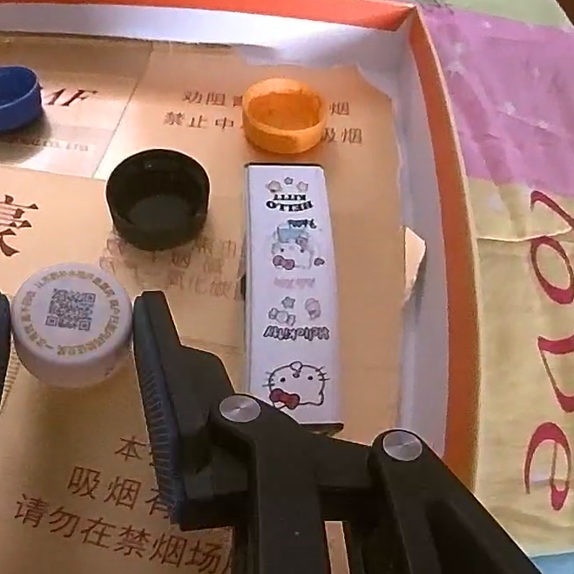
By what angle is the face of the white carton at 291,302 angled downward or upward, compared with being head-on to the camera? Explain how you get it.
Normal (right, down, forward): [0.14, -0.44, -0.89]
Result: up by 25 degrees

